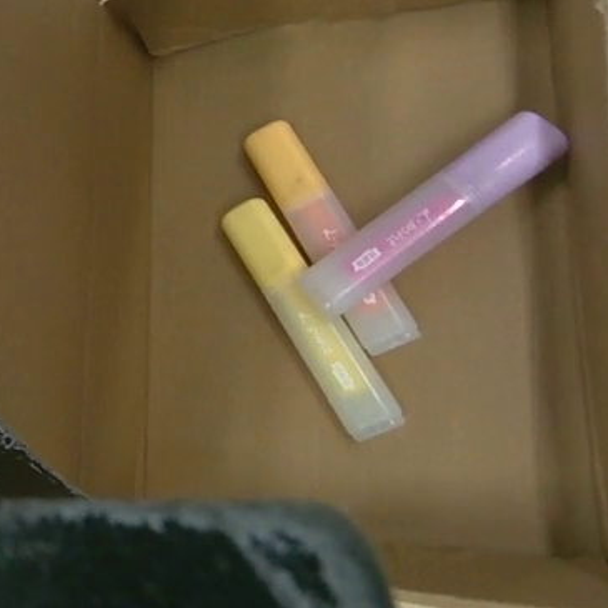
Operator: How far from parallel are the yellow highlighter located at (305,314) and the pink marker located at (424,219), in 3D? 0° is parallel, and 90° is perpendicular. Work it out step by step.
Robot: Ends: lower (381,434); upper (236,206)
Axis, upper to lower (right, down, forward): [0.50, 0.86, -0.10]
Other ends: right (551,123); left (315,301)
Other axis, left to right: [0.77, -0.64, 0.07]
Result: 80°
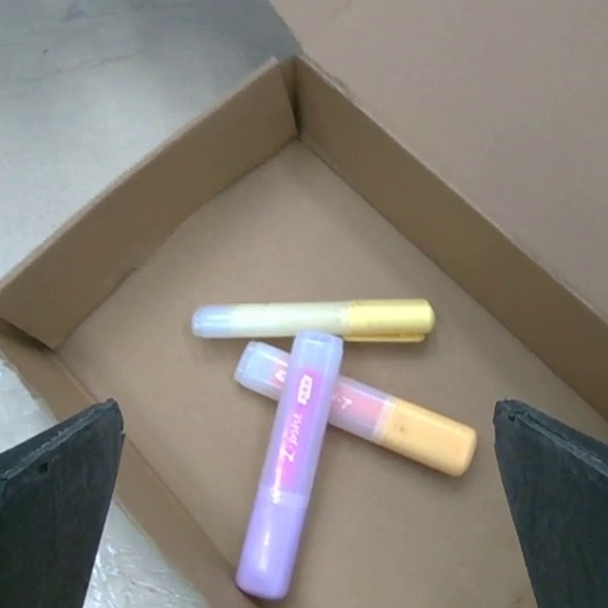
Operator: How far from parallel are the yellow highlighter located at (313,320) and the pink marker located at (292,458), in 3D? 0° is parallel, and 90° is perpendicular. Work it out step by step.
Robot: Ends: left (192,319); right (433,321)
Axis, right to left (right, down, forward): [-0.99, -0.01, 0.10]
Other ends: upper (321,333); lower (259,597)
Other axis, lower to upper: [0.23, -0.95, 0.20]
Result: 78°
